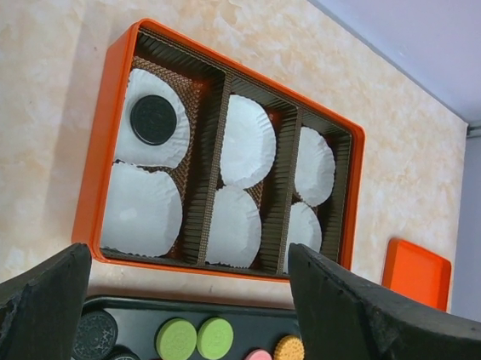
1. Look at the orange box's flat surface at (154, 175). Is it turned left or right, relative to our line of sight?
Right
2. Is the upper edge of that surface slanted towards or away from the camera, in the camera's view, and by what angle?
4° away from the camera
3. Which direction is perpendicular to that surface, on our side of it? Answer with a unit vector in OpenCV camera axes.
[0.65, -0.05, -0.76]
